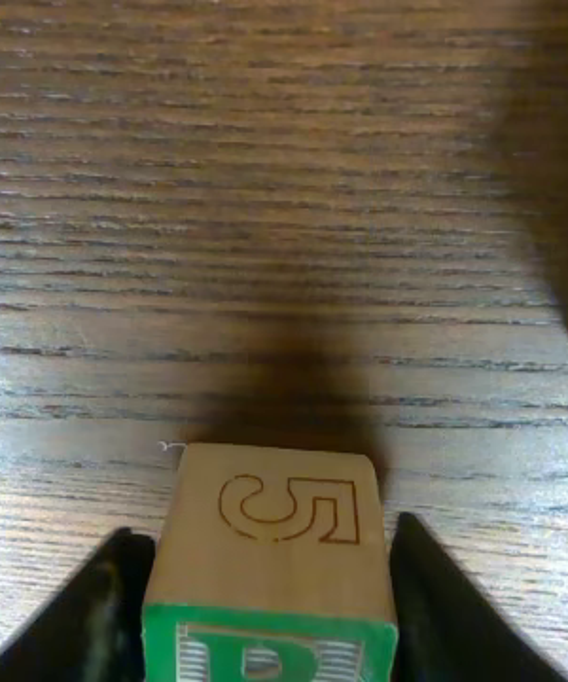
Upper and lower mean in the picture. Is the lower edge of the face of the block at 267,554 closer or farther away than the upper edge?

Closer.

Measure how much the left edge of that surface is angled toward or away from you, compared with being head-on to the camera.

Toward by 3 deg.

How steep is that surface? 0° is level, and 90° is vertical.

86 deg.

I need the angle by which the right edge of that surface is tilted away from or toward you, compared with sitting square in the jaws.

0 deg.

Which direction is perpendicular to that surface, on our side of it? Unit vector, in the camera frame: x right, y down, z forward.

(0.05, -0.85, -0.52)

